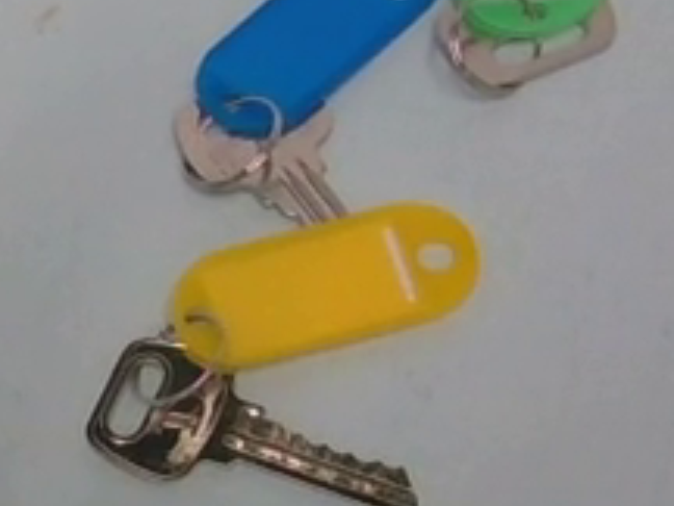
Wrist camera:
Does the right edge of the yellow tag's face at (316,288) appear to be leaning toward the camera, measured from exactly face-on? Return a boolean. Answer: False
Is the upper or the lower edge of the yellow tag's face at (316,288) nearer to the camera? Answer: Lower
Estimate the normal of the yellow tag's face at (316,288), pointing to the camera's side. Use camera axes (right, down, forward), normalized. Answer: (0.18, -0.44, -0.88)
